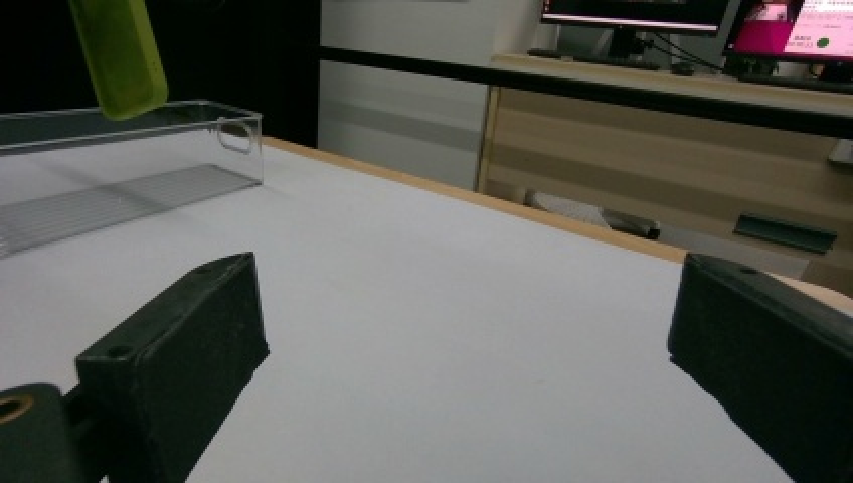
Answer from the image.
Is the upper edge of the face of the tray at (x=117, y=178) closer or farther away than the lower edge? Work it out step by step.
Normal (right, down, forward): (0.84, 0.37, -0.39)
Result: closer
